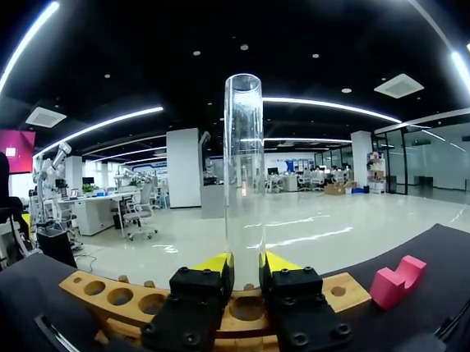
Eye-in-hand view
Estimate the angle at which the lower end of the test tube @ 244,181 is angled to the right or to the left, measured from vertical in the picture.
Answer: 0 degrees.
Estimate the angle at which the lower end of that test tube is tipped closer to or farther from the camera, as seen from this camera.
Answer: 6 degrees closer.
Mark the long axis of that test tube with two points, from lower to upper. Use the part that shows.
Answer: 245,289 and 245,74
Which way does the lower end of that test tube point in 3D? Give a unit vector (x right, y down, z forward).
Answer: [0.00, 0.99, -0.11]
